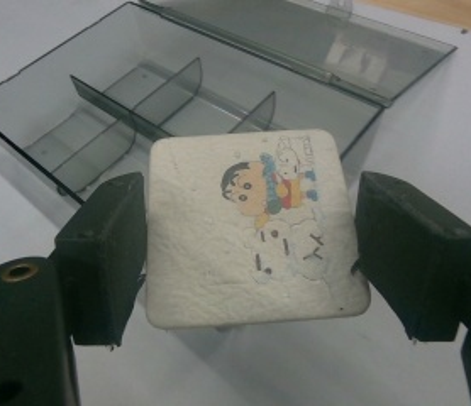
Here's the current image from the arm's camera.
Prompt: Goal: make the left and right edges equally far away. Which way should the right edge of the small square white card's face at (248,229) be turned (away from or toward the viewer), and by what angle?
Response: Turn it toward the viewer by 2 degrees.

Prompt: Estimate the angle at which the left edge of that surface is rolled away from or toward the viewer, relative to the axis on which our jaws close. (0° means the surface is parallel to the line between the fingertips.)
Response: Away by 2 degrees.

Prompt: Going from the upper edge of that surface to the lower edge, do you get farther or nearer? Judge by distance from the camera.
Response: Nearer.

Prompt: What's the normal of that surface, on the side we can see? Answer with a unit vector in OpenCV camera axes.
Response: (0.00, -0.35, -0.94)

